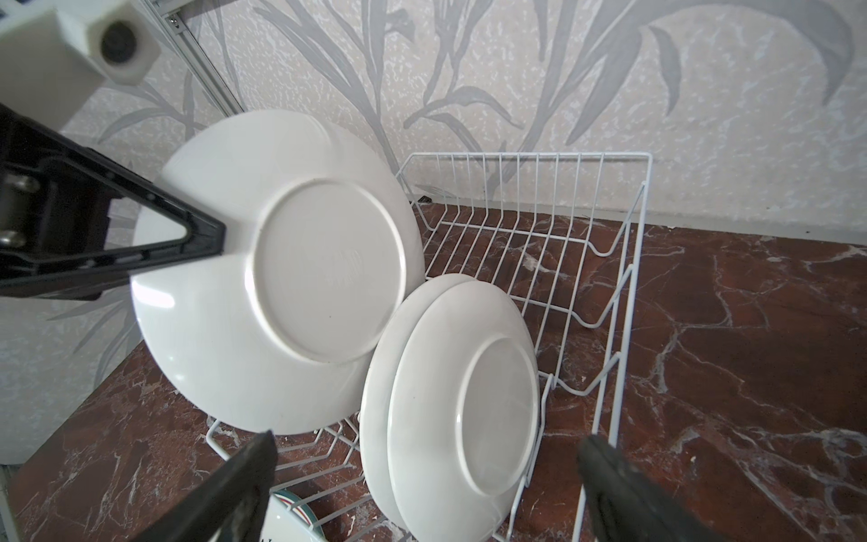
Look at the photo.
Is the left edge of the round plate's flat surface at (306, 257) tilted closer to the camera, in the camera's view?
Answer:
yes
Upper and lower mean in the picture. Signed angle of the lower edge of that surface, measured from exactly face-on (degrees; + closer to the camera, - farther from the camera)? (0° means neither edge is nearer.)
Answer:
4
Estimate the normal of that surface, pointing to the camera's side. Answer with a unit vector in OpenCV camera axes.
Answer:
[0.67, -0.03, -0.75]
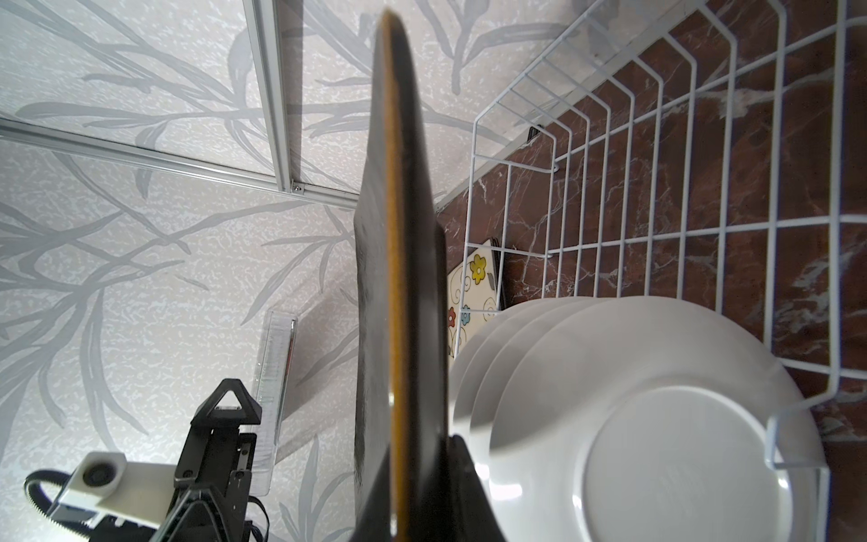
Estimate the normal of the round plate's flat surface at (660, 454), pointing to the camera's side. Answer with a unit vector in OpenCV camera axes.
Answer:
[0.02, -0.08, -1.00]
